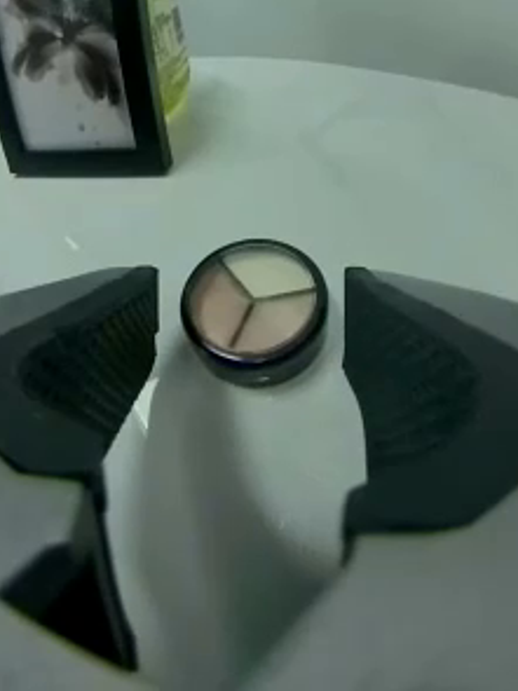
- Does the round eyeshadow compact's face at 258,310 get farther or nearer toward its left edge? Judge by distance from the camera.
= farther
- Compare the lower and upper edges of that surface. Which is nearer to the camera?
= lower
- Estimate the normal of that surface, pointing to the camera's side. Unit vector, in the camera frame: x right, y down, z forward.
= x=-0.13, y=-0.38, z=-0.92
